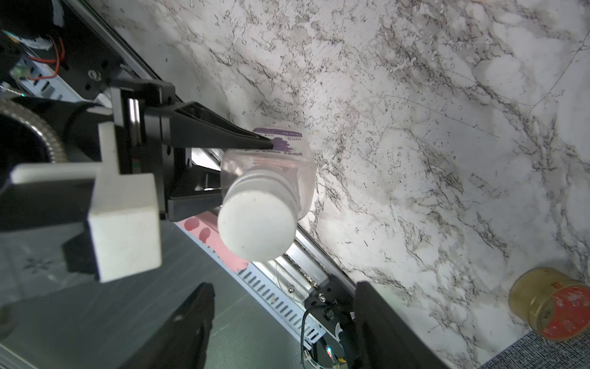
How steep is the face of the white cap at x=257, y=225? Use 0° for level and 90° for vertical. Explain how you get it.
Normal (right, down, forward): [0.01, 0.44, -0.90]
Up: [0.06, 0.25, -0.97]
Result: 12 deg
